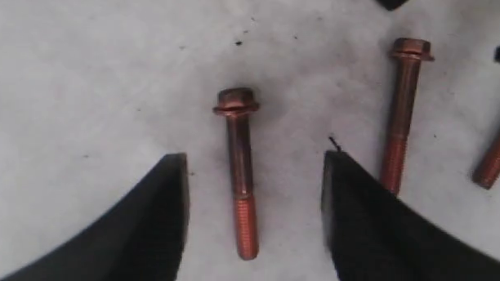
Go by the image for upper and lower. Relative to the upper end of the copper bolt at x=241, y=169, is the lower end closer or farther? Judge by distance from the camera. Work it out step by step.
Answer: Ends: lower x=249, y=260; upper x=234, y=88
Axis, upper to lower (right, down, forward): (0.08, 0.97, 0.22)
Result: Farther.
